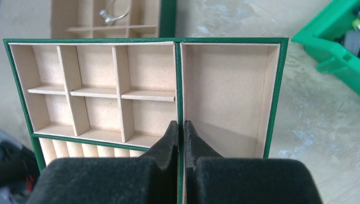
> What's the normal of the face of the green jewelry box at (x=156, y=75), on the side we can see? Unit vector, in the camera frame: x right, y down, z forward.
(-0.16, 0.26, -0.95)
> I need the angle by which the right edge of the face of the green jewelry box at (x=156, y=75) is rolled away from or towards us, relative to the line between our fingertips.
Towards us by 8°.
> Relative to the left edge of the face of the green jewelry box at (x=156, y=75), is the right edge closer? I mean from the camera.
Yes.
